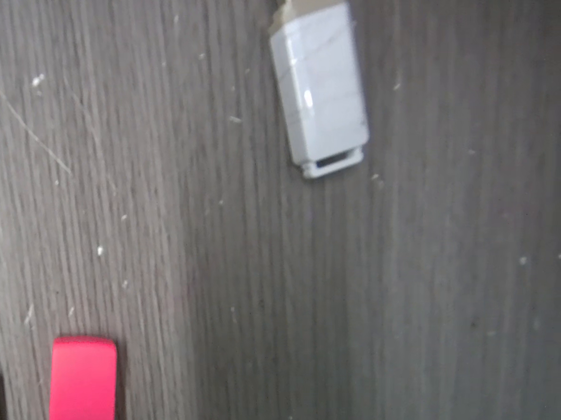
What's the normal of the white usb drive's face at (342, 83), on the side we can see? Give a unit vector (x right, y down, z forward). x=0.44, y=0.01, z=-0.90
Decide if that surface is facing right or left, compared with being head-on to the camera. Right.
